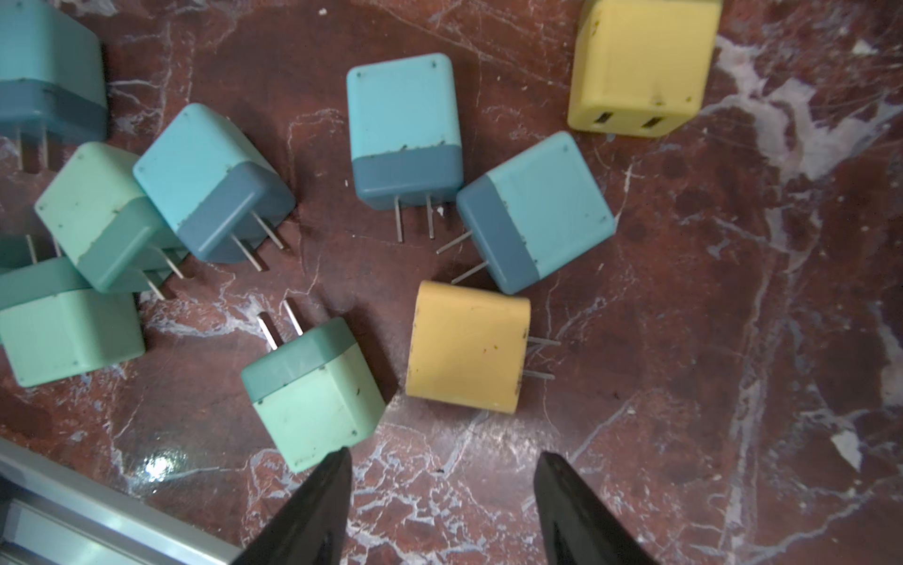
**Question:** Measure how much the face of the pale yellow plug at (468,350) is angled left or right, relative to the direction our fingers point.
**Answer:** Left by 4°.

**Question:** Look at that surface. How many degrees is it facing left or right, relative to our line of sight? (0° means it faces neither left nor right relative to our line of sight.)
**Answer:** 0°.

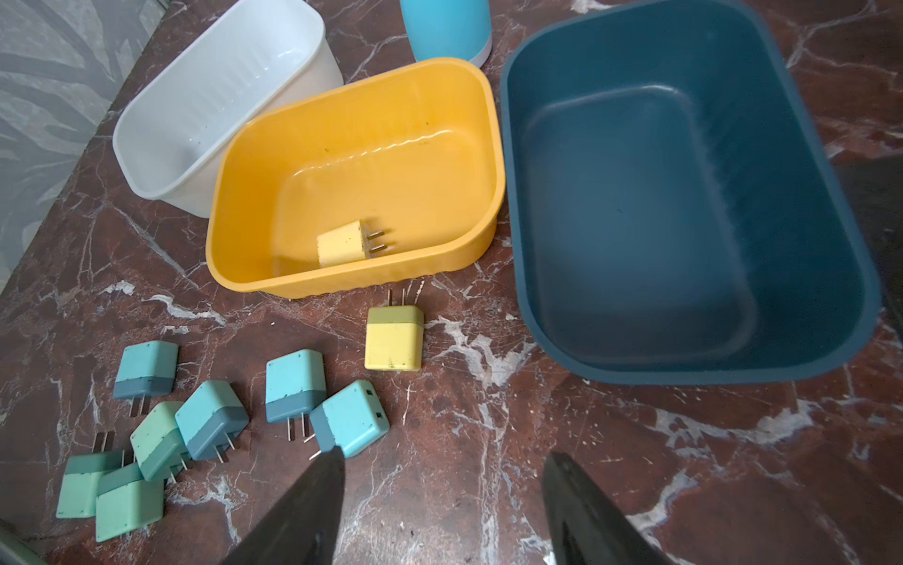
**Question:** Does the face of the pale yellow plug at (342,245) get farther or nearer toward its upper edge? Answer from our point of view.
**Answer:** Farther.

